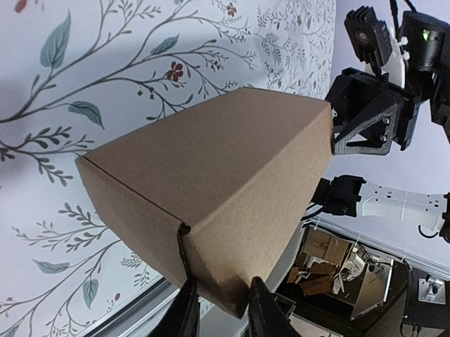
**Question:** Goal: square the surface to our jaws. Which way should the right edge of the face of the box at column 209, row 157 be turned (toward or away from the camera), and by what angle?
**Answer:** turn it 3 deg away from the camera

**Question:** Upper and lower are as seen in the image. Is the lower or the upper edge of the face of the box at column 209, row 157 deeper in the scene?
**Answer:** upper

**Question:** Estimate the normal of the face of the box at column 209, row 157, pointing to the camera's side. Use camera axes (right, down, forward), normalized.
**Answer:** [-0.05, -0.85, -0.53]

